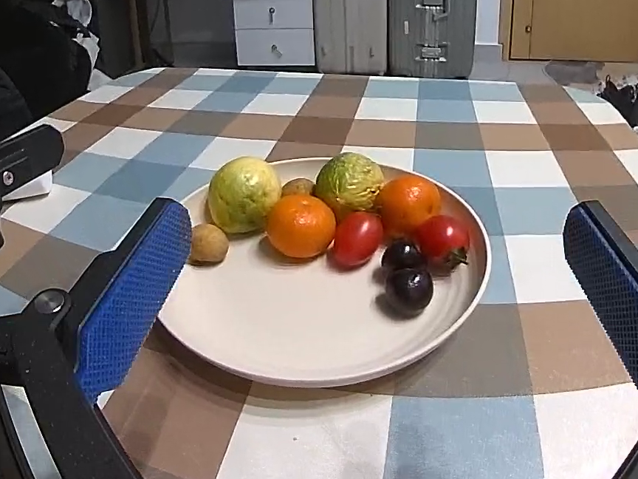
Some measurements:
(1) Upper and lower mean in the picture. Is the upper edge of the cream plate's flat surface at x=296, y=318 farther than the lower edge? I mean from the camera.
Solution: Yes.
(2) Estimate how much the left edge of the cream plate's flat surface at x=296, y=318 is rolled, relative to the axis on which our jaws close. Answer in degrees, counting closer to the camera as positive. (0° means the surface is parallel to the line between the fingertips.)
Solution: 0
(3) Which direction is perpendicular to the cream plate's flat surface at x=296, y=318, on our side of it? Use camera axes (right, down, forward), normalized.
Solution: (-0.06, -0.79, -0.61)
